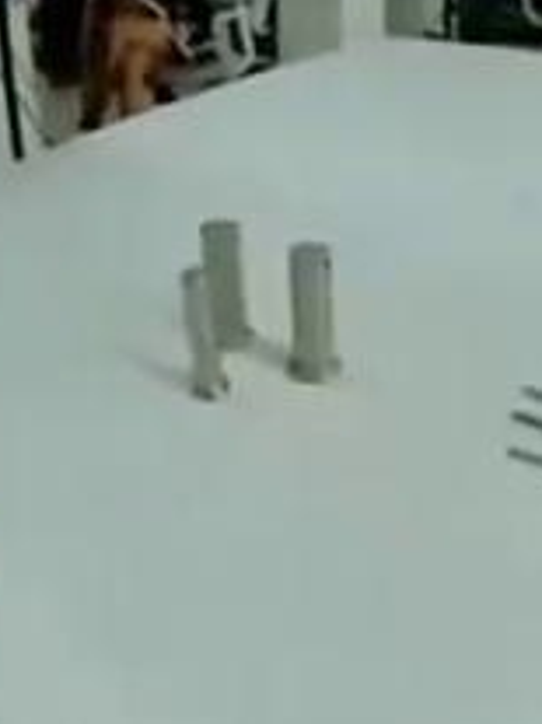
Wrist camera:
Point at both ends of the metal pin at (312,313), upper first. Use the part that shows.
(310,243) and (314,383)
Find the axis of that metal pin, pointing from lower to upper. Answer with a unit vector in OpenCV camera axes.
(-0.05, -0.84, -0.54)
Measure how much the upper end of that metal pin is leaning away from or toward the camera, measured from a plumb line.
1° away from the camera
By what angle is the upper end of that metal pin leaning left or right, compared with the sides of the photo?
2° left
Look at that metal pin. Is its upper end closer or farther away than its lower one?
closer
